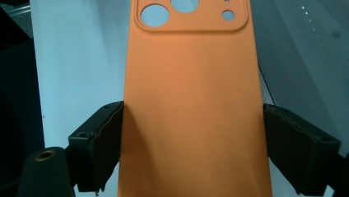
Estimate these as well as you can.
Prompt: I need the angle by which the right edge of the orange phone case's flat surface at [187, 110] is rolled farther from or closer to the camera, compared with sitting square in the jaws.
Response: Closer by 3°

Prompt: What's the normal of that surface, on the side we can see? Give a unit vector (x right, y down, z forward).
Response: (-0.04, -0.17, -0.99)

